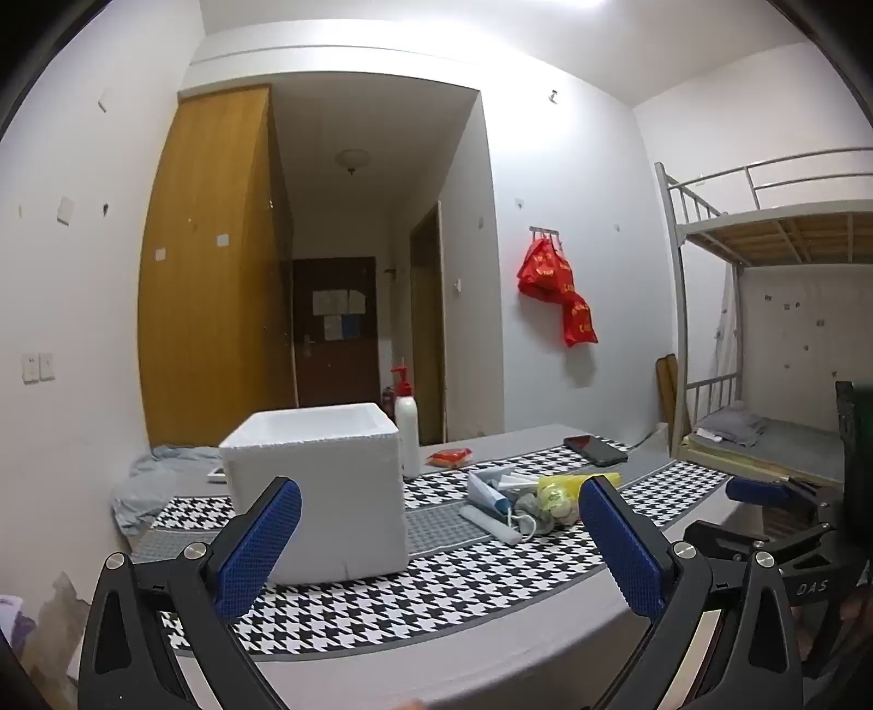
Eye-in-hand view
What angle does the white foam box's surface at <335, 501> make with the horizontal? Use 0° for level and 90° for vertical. 89°.
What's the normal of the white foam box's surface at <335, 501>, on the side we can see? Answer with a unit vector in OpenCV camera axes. x=0.32, y=0.02, z=-0.95
